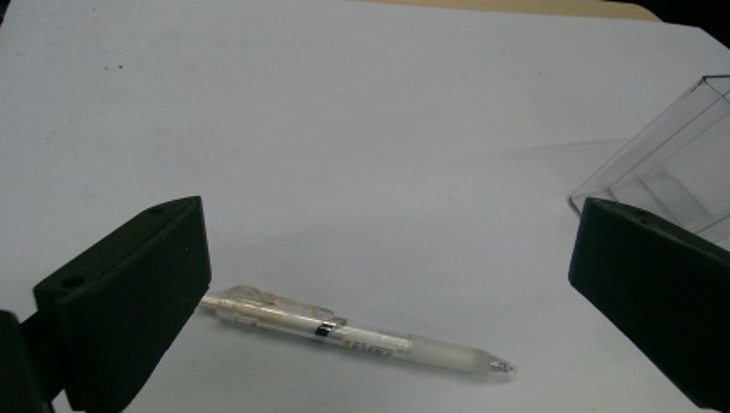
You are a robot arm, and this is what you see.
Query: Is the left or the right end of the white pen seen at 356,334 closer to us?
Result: Left.
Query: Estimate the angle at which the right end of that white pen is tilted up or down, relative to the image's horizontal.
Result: Down by 14 degrees.
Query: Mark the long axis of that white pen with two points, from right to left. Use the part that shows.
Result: 515,374 and 204,295
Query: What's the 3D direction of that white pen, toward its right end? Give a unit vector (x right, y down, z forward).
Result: x=0.96, y=0.27, z=0.08
